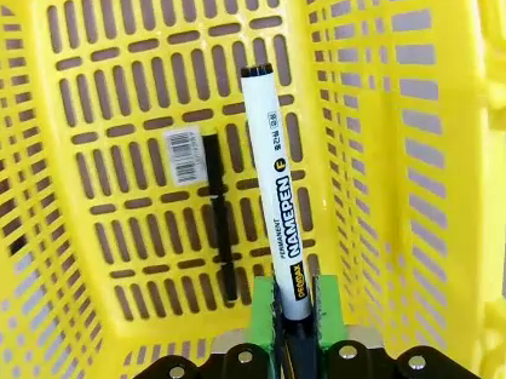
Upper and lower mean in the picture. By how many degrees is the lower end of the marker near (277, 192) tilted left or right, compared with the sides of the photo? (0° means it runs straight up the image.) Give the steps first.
Ends: lower (298, 320); upper (256, 65)
Result: 9 deg right
